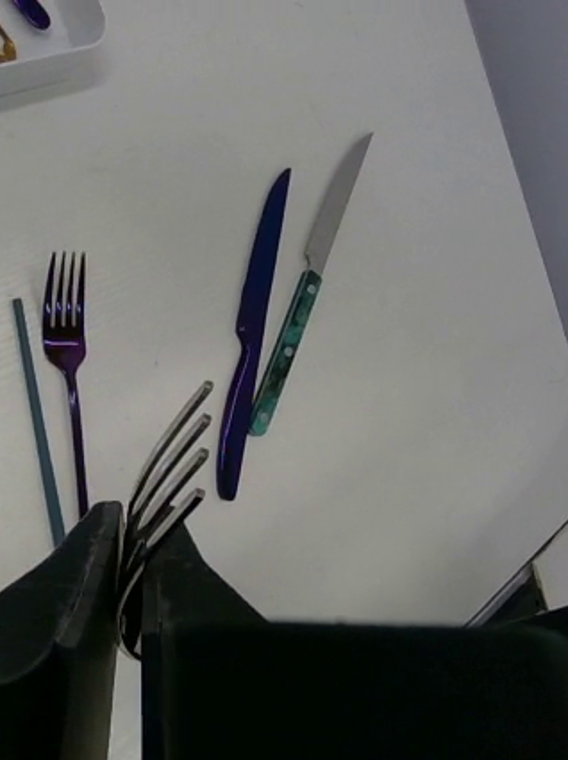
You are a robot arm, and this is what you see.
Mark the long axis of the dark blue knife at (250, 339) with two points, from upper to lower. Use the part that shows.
(278, 169) and (223, 499)
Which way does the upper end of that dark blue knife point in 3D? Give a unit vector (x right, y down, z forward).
[0.15, -0.96, 0.24]
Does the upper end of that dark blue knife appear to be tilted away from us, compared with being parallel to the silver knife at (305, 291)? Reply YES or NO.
NO
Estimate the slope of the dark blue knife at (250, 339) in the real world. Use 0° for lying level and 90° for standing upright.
1°
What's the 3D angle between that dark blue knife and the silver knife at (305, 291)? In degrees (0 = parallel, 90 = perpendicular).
13°
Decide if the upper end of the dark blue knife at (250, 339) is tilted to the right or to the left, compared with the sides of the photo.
Right
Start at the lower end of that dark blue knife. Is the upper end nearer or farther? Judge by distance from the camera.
Farther
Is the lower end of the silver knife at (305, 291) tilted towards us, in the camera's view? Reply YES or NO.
YES
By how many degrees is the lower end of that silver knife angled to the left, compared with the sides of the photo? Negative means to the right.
19
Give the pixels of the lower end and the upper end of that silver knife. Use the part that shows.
(255, 435) and (360, 130)
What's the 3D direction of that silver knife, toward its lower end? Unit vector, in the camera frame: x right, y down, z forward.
[-0.29, 0.87, -0.39]
